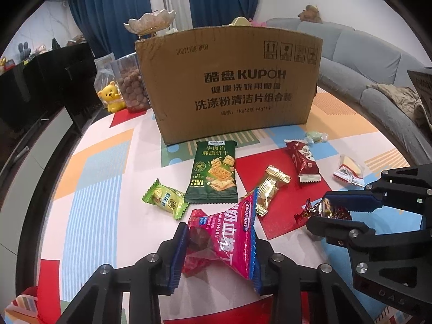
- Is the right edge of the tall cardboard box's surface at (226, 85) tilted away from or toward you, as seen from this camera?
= Away
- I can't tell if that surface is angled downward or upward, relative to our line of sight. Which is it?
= Down
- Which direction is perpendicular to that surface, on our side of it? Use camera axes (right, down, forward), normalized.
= x=0.20, y=0.71, z=-0.68
